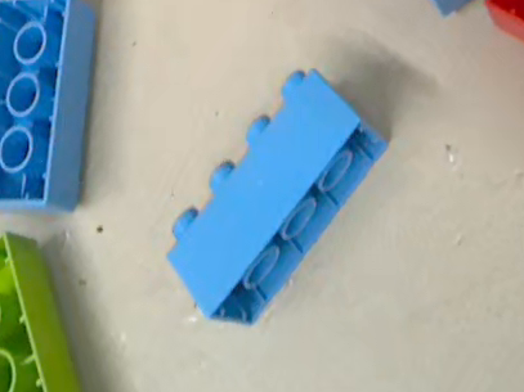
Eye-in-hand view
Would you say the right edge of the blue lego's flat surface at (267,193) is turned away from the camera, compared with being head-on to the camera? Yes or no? No.
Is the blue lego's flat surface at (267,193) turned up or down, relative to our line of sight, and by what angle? Up by 9°.
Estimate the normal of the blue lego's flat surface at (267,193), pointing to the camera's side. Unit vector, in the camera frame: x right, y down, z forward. x=-0.36, y=-0.14, z=-0.92
